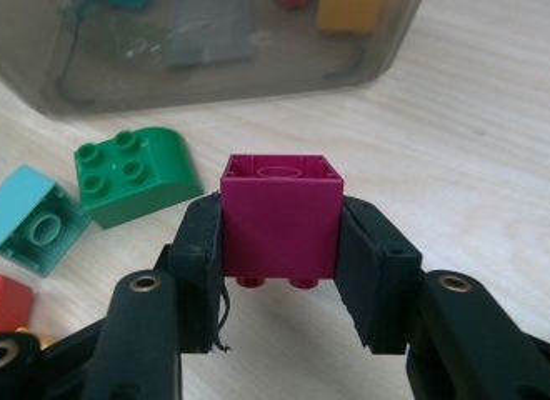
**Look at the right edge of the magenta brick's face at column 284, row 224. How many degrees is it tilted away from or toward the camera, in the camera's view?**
Away by 4 degrees

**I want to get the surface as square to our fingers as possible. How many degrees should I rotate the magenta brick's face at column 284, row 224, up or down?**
Turn it down by 1 degree

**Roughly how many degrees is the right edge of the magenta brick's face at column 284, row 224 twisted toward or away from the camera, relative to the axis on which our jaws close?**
Toward by 2 degrees

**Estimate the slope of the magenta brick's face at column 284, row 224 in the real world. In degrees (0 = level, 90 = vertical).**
46 degrees

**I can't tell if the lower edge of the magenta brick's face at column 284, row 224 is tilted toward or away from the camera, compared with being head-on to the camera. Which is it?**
Away

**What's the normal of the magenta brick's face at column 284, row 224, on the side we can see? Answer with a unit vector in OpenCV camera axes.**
[0.04, 0.29, -0.96]

